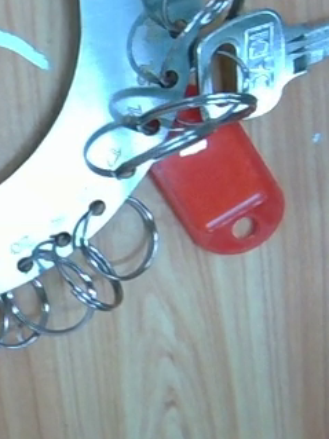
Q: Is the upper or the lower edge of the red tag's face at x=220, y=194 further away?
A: the lower edge
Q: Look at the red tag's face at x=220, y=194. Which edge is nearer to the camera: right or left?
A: the left edge
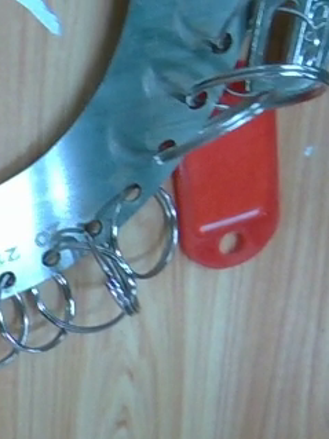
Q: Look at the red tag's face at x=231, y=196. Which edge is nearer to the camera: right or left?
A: the left edge
